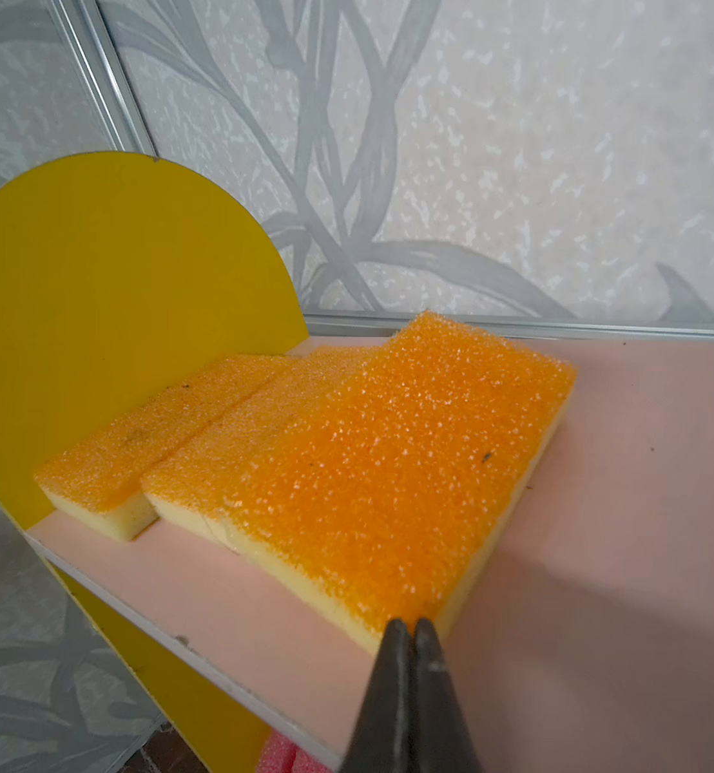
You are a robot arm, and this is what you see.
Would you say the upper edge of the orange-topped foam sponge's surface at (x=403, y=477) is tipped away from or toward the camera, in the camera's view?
Away from the camera

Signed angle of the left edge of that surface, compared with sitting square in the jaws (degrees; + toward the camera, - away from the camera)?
-4

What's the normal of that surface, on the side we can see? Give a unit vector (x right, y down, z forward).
(-0.13, -0.77, -0.63)

